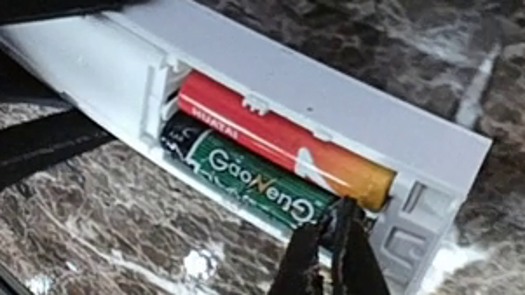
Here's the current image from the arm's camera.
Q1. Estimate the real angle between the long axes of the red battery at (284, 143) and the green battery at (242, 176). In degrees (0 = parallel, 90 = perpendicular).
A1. 4°

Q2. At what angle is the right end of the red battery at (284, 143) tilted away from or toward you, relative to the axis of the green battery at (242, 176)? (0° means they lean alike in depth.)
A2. 3° away from me

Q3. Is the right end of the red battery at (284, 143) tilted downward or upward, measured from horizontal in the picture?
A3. Downward

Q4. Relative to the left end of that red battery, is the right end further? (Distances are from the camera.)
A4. No

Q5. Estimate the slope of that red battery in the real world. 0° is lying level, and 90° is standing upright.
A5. 0°

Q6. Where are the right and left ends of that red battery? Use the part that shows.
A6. (389, 193) and (181, 88)

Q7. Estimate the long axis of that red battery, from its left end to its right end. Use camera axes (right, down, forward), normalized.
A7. x=0.83, y=0.44, z=-0.34

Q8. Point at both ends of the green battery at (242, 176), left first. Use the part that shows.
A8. (163, 126) and (323, 222)

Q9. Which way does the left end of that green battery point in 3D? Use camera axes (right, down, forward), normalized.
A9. x=-0.80, y=-0.45, z=0.39

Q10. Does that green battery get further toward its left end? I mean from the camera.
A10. Yes

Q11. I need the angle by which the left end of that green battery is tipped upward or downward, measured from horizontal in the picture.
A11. 31° upward

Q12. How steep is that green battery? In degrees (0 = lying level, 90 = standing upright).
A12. 4°

